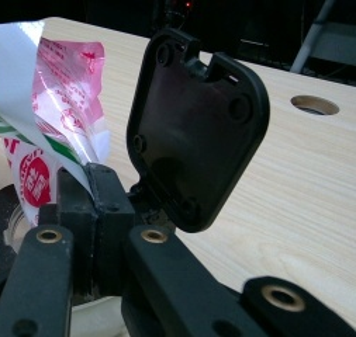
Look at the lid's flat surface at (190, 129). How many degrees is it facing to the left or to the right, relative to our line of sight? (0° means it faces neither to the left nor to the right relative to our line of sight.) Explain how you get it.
Normal (right, down, forward): [-0.83, 0.13, -0.55]
Result: to the left by 54°
